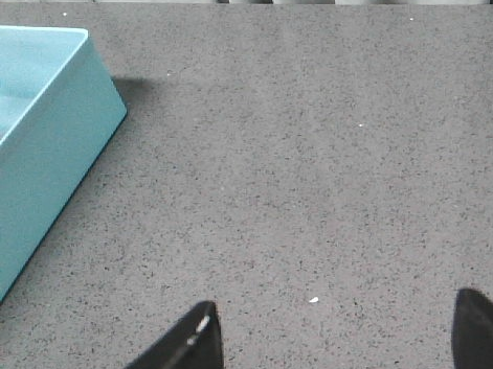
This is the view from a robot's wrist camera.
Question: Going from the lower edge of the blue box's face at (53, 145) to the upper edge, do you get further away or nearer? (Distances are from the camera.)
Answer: nearer

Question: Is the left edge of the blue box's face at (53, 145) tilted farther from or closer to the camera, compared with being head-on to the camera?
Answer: closer

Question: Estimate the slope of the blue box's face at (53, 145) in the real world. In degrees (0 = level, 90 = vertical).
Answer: 85 degrees

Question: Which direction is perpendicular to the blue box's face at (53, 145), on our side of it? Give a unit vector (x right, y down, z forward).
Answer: x=0.92, y=0.17, z=-0.36

